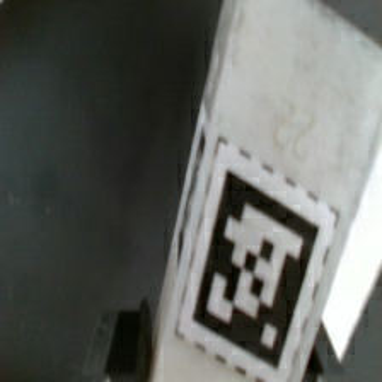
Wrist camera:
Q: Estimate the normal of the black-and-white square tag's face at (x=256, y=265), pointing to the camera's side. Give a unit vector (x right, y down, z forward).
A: x=-0.03, y=0.28, z=-0.96
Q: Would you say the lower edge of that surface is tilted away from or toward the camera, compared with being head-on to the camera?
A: Away
